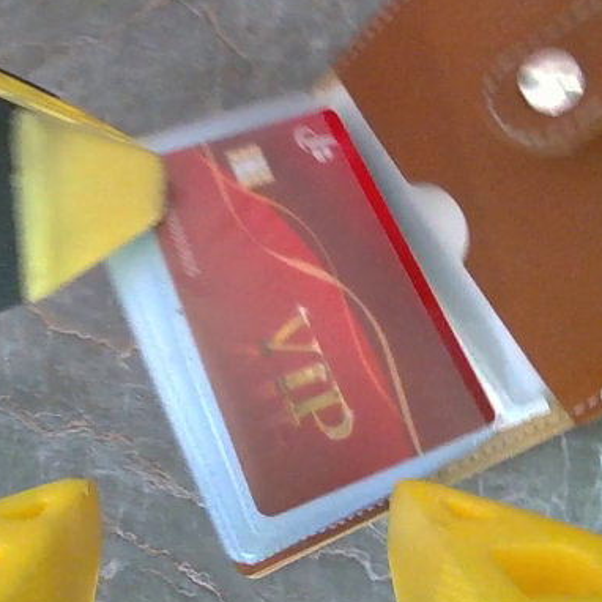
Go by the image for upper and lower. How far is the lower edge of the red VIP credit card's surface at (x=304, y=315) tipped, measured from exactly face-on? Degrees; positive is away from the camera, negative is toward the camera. -18
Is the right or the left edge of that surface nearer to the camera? The left edge
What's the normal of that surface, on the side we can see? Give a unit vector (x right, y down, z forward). [0.16, -0.32, -0.93]
